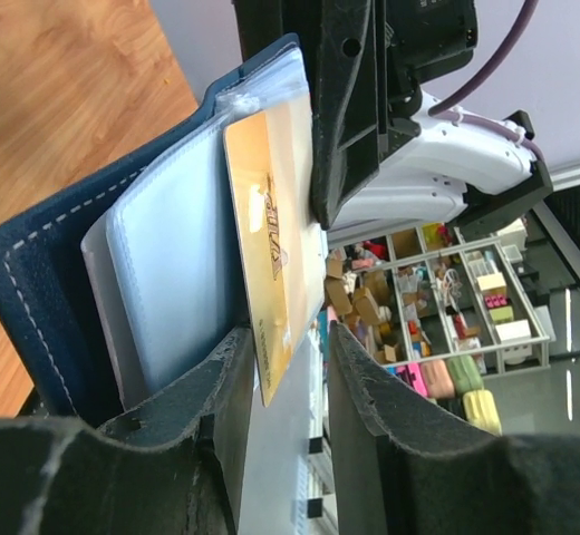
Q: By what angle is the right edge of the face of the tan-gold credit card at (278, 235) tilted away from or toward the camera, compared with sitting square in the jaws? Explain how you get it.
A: Normal (right, down, forward): (0.95, -0.02, -0.32)
Line between the fingertips: (1.00, 0.01, 0.00)
Result: 71° away from the camera
